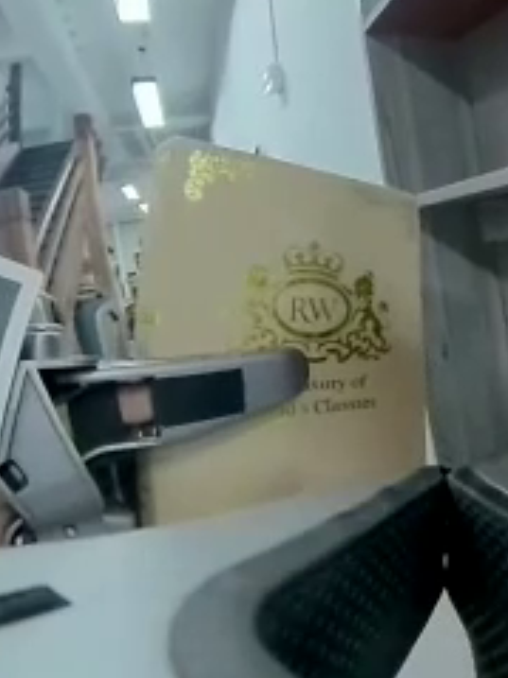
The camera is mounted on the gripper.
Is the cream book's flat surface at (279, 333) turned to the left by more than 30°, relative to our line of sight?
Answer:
no
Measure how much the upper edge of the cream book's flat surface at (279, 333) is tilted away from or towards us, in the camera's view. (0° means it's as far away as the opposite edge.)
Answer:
away by 2°
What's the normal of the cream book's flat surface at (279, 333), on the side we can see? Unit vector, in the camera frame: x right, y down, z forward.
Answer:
[0.19, -0.02, -0.98]
